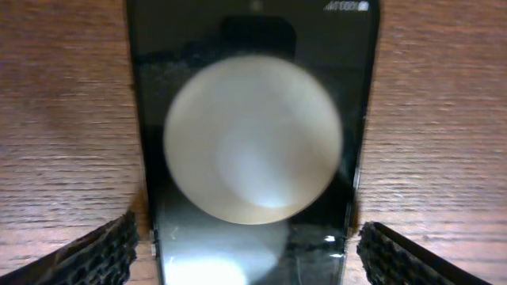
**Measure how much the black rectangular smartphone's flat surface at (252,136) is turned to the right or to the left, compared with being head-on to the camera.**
right by 3 degrees

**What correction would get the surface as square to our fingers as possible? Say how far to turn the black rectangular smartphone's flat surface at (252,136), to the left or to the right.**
turn it left by 3 degrees

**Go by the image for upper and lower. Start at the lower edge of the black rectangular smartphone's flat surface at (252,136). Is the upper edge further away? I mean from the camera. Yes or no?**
no

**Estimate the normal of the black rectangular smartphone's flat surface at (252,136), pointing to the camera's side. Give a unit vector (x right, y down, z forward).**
(0.05, 0.28, -0.96)

